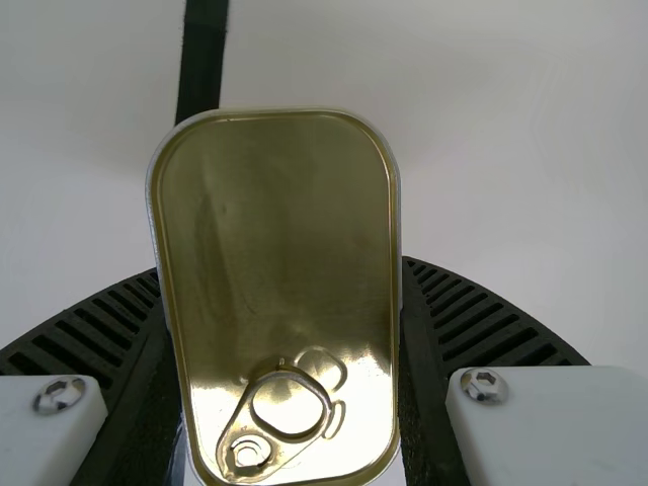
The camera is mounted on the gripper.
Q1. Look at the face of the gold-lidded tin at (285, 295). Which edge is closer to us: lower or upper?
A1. upper

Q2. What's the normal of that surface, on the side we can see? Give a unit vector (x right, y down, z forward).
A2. (0.11, 0.11, -0.99)

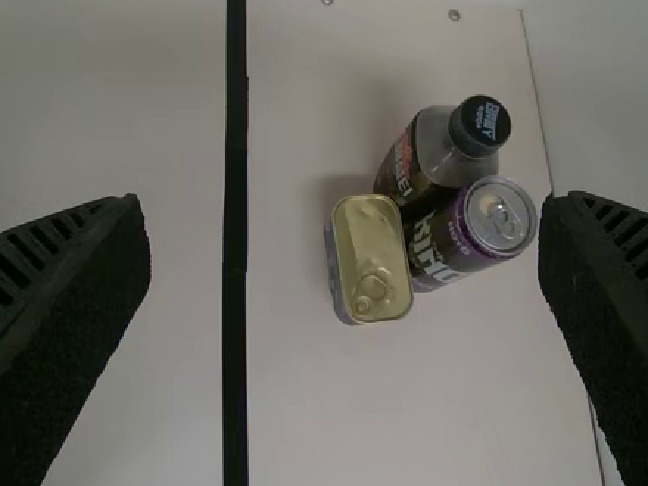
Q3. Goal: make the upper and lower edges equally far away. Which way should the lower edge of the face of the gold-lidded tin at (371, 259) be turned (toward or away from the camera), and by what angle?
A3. turn it away from the camera by 10 degrees

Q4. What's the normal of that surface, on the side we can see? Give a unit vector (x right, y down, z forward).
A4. (0.14, -0.19, -0.97)

